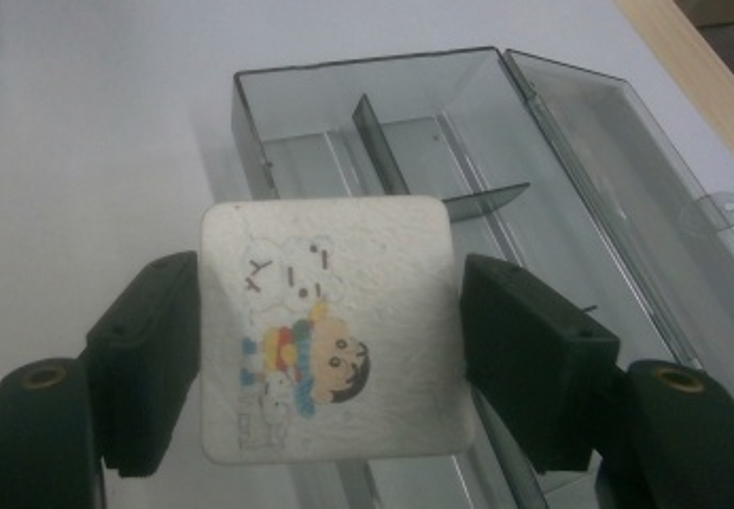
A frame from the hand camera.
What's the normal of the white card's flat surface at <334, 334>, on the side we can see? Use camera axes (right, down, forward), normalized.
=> [0.18, -0.20, -0.96]
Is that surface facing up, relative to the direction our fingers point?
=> Yes
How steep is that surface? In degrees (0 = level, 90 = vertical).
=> 15 degrees
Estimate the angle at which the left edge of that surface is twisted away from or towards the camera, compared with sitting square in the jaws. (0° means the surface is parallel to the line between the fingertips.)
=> Towards the camera by 1 degree
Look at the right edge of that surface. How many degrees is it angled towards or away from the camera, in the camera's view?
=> Away from the camera by 6 degrees
